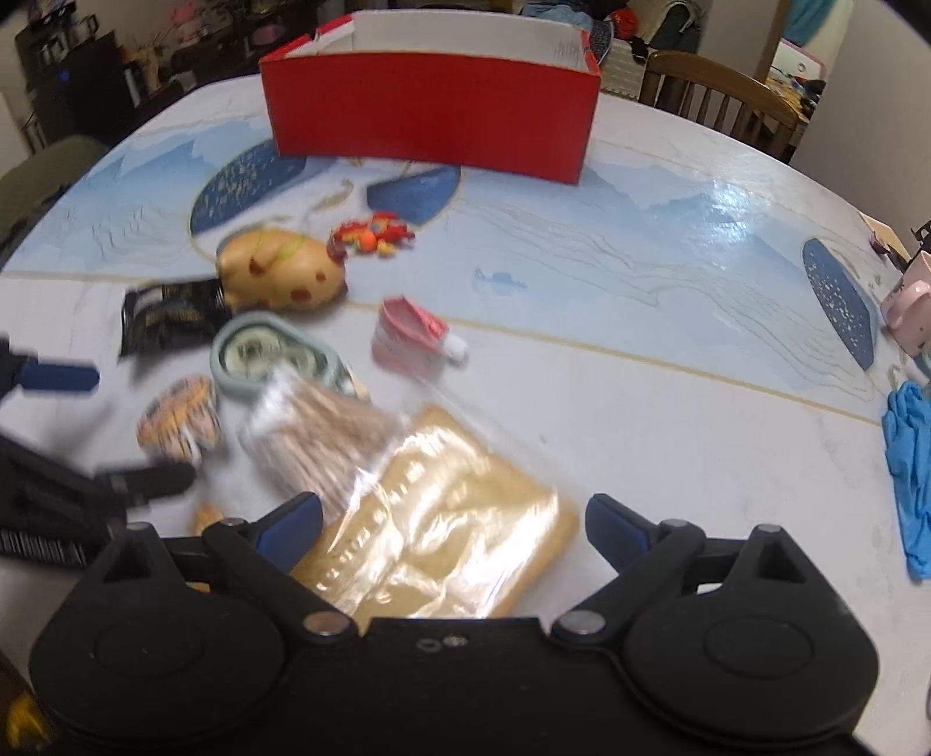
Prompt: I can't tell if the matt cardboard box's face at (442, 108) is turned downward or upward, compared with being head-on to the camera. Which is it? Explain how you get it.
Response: Normal (right, down, forward): (-0.18, 0.86, -0.48)
Result: down

